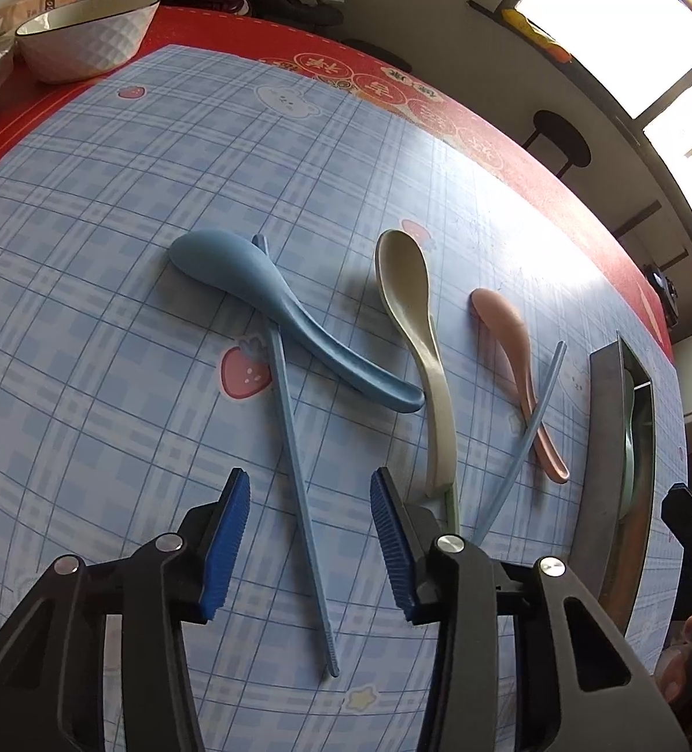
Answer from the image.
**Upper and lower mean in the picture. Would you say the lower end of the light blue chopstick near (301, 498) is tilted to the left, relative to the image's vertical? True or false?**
False

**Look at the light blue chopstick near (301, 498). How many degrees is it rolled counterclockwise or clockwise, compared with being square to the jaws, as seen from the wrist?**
Counterclockwise by 12 deg

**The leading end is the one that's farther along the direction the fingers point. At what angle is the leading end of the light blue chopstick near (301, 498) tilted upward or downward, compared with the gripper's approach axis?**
Upward by 61 deg

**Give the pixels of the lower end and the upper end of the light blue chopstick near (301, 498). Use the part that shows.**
(336, 677) and (270, 316)

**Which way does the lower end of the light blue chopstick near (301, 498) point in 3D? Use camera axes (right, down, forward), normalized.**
[0.20, 0.95, -0.23]

